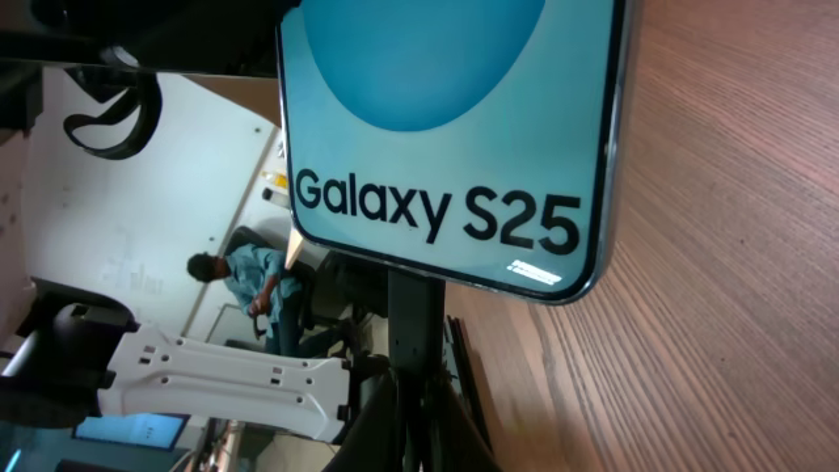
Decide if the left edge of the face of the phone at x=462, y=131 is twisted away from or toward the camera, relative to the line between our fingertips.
Away.
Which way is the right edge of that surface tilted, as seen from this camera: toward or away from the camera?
Toward.
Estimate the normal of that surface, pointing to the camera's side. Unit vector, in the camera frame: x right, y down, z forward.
x=-0.57, y=0.21, z=-0.79
